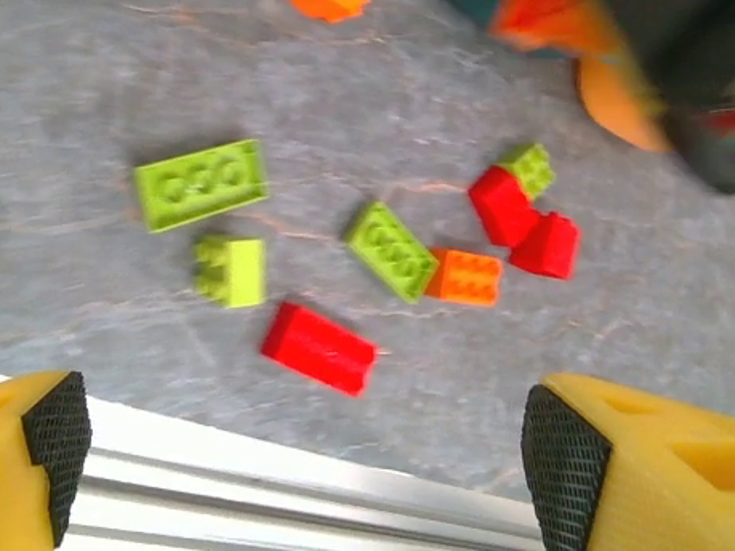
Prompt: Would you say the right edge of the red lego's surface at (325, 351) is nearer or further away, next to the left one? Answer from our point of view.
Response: further away

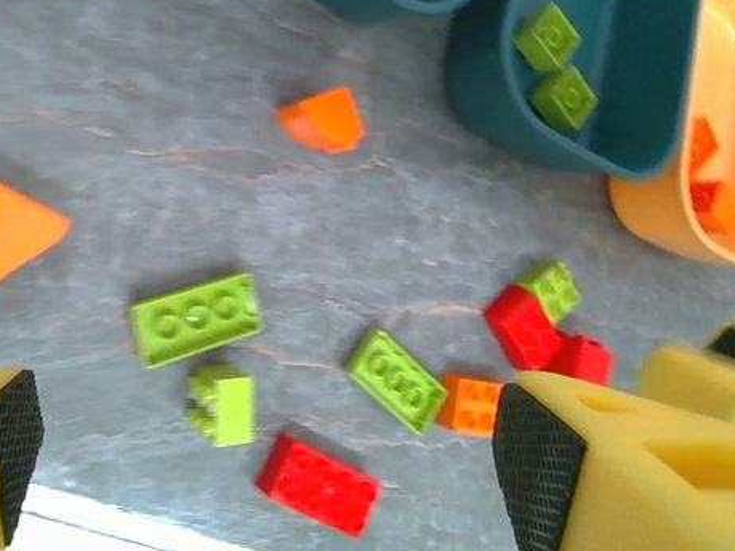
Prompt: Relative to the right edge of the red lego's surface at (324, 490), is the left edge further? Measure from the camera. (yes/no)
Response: no

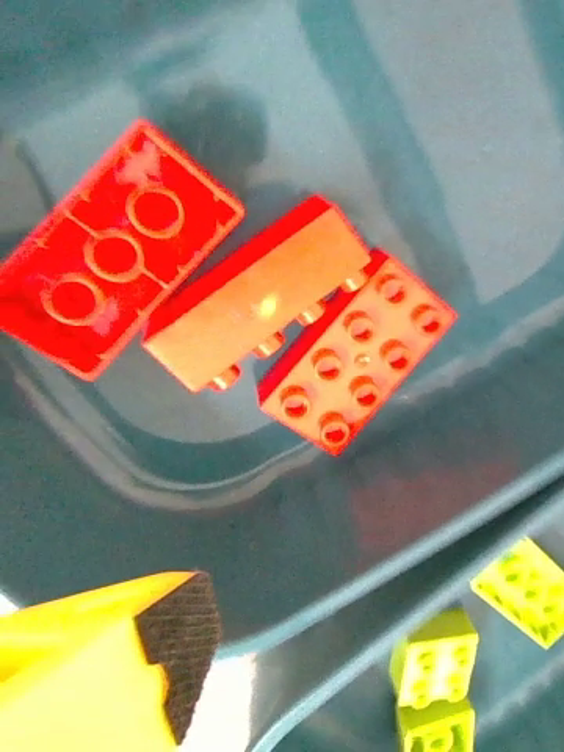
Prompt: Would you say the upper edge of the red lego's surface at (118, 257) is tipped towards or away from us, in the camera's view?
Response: towards

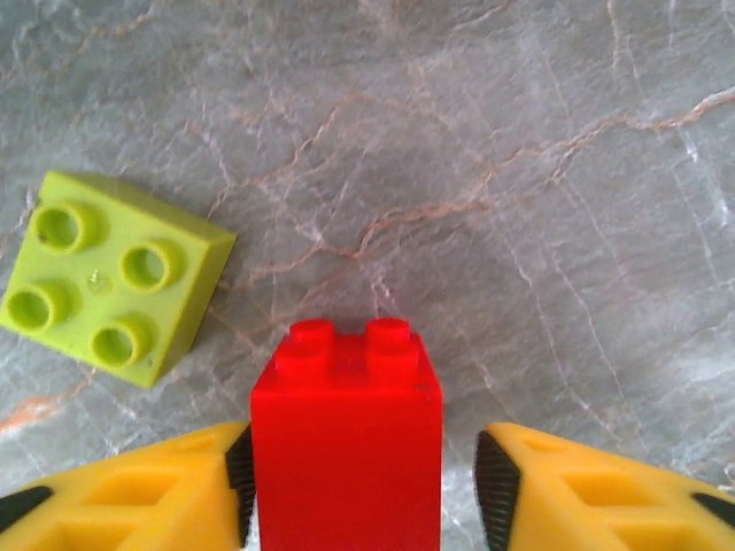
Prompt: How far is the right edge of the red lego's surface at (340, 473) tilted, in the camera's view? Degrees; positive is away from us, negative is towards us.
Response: -3

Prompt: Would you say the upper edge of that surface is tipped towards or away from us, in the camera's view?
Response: towards

